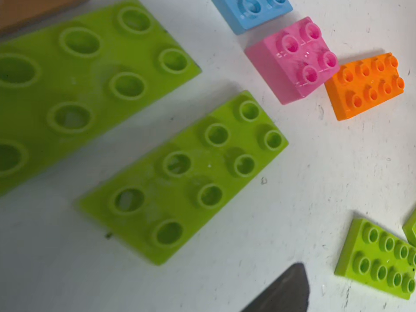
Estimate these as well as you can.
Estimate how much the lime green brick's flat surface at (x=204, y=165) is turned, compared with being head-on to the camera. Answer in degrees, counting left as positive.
-14
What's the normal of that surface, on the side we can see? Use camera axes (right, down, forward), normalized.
(0.25, -0.11, -0.96)
